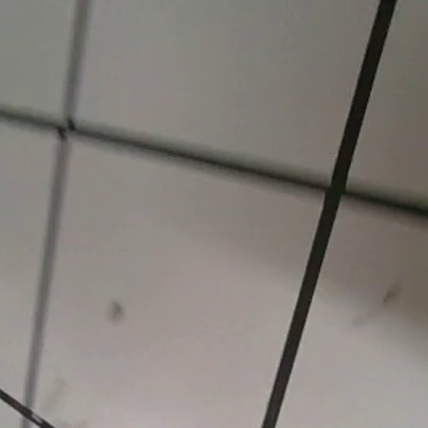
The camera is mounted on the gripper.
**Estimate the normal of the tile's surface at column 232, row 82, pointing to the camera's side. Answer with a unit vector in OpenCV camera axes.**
x=-0.63, y=-0.08, z=-0.77

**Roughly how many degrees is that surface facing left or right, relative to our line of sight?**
39° left

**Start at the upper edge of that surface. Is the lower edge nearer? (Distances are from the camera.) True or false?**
true

